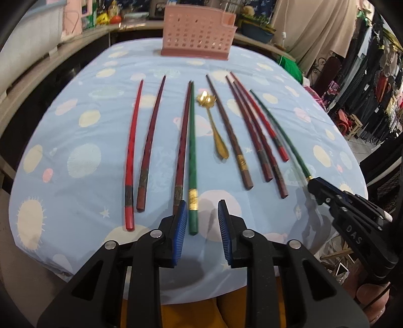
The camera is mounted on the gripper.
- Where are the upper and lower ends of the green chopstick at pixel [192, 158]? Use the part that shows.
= [192, 81] and [194, 235]
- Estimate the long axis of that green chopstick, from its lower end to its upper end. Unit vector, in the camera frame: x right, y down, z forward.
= x=-0.04, y=-0.84, z=0.53
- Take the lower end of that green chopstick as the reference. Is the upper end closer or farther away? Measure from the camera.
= Farther away
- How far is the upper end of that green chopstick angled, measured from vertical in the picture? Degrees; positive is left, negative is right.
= 1
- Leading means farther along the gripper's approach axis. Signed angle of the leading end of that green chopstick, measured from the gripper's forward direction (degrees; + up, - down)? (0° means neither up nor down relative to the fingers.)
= 42
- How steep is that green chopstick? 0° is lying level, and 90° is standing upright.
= 0°
